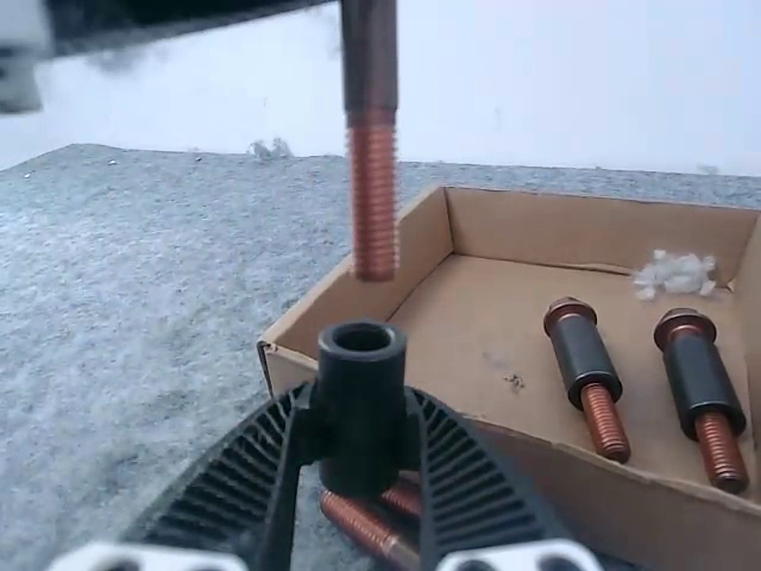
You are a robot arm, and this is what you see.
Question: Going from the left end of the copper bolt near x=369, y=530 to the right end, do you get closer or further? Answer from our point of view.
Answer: Closer

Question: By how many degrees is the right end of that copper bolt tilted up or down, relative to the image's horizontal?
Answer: Down by 34°

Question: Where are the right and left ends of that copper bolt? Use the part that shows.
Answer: x=420, y=564 and x=319, y=497

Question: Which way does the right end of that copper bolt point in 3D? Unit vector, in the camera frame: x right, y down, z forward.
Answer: x=0.73, y=0.18, z=-0.66

